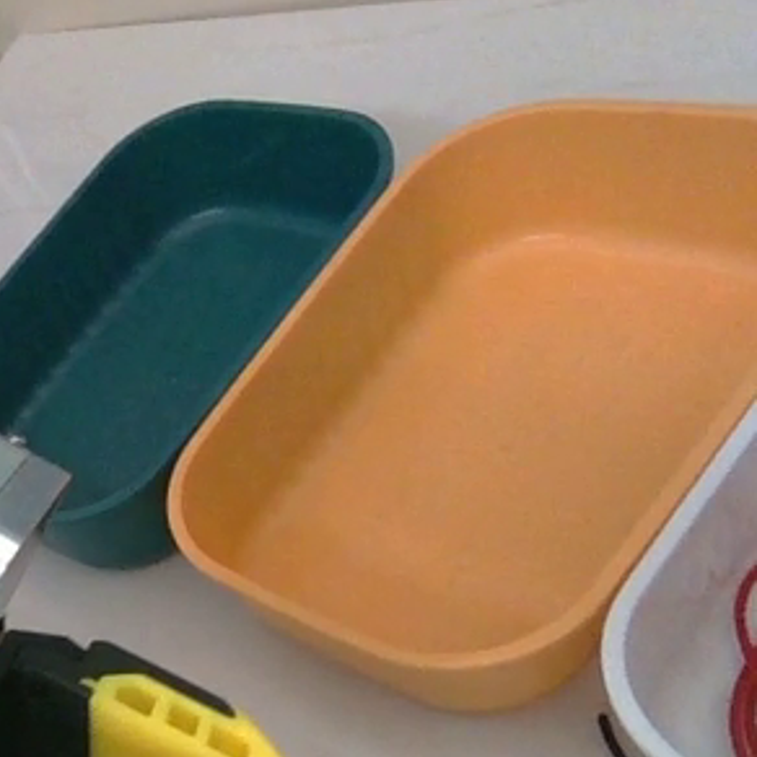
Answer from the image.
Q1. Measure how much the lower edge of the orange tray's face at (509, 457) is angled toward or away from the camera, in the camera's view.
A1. 35 degrees toward

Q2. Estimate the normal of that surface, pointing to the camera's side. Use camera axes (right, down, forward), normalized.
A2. [-0.21, -0.63, -0.75]

